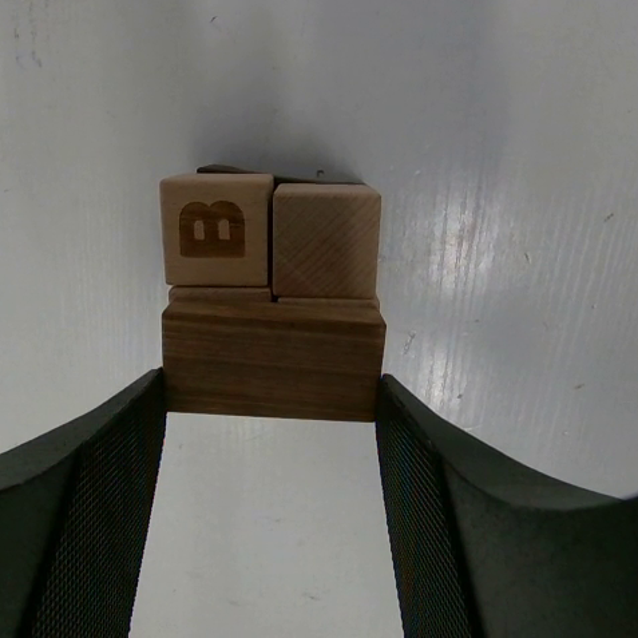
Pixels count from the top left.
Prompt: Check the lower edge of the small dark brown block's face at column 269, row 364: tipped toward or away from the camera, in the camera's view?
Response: away

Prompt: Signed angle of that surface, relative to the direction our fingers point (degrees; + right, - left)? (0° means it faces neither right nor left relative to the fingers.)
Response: -1

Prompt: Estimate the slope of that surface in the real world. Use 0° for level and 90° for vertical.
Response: 2°

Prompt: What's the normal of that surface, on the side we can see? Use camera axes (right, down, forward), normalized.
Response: (0.02, 0.30, -0.95)

